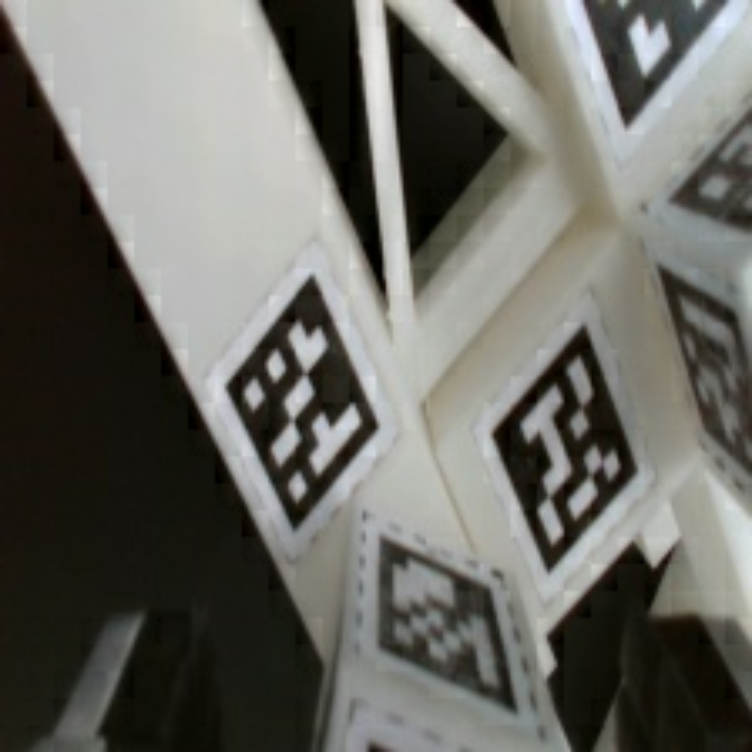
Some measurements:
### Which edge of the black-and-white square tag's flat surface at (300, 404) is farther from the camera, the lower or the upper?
the lower edge

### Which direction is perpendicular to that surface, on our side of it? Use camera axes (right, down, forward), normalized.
x=0.02, y=0.28, z=-0.96

